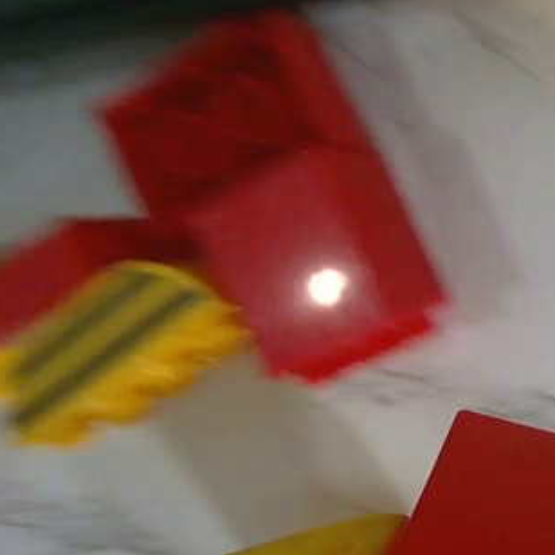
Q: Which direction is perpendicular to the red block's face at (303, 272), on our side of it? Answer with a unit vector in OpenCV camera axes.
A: (-0.53, 0.11, -0.84)
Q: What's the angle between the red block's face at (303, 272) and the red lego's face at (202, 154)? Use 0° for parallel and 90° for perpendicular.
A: 3°.
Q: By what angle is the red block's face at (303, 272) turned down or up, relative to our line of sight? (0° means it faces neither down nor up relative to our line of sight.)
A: Down by 7°.
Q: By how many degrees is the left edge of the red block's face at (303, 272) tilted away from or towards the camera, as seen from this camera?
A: Away by 30°.
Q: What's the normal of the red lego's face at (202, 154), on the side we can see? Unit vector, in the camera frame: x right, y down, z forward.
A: (-0.58, 0.10, -0.81)
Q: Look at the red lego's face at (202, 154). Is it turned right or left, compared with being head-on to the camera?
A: Left.
